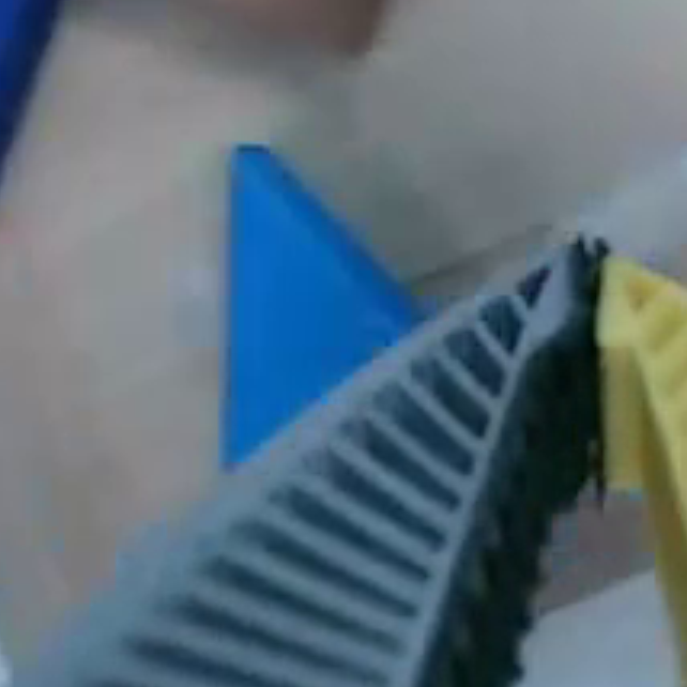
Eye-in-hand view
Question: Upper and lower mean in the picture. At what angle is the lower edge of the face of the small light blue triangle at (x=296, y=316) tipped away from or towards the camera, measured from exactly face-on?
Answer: 3 degrees away from the camera

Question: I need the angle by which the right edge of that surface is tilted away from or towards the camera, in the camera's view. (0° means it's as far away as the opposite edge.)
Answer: 27 degrees towards the camera

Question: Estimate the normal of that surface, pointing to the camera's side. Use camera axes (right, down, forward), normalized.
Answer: [-0.43, 0.07, -0.90]

